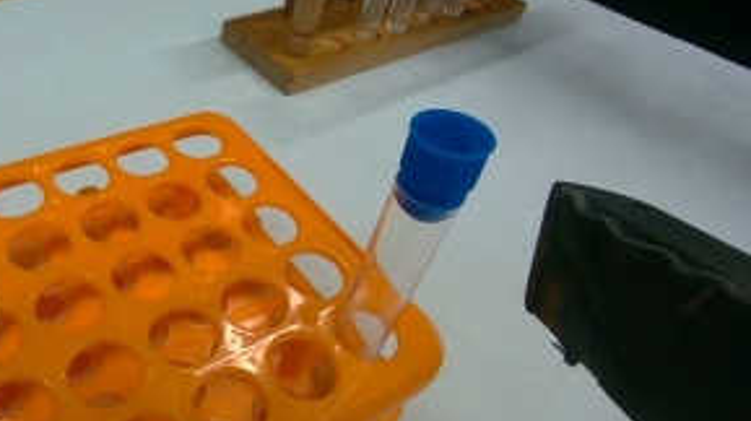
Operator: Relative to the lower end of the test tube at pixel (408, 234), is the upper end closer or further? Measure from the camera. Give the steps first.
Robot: Ends: upper (464, 113); lower (353, 352)
Axis, lower to upper (right, down, forward): (0.26, -0.70, -0.67)
Result: closer
